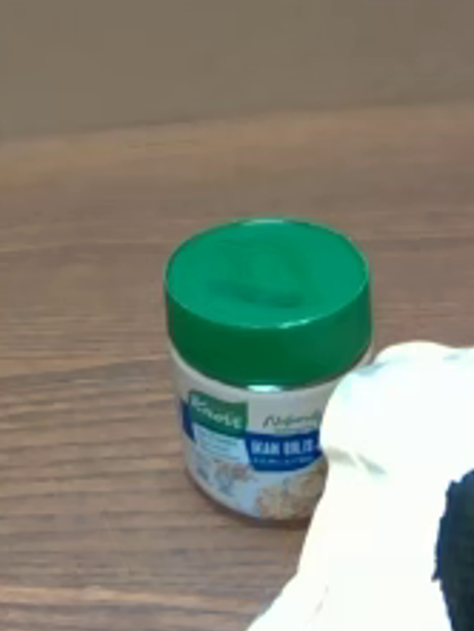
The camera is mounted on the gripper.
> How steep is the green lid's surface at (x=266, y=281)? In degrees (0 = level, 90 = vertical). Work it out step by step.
Normal (right, down, forward): x=-0.03, y=-0.78, z=-0.63
Up: x=-0.05, y=-0.82, z=-0.58
Result: 4 degrees
